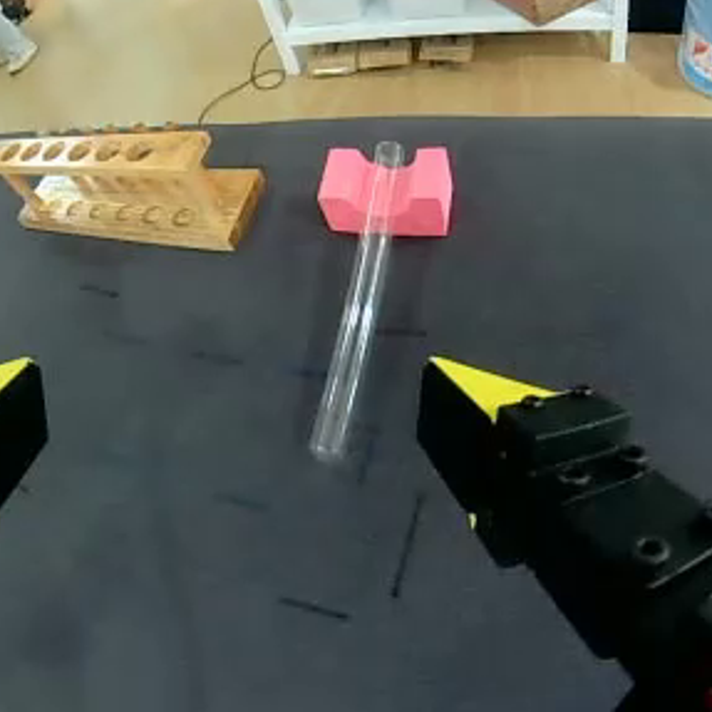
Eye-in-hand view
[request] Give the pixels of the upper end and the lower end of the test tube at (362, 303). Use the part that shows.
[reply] (390, 141) and (324, 462)
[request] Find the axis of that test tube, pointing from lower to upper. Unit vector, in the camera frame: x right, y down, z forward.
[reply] [0.19, -0.95, 0.24]
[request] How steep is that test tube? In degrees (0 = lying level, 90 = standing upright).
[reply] 7°
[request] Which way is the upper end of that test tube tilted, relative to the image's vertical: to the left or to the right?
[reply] right
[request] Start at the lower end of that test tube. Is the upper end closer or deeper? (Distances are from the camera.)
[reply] deeper
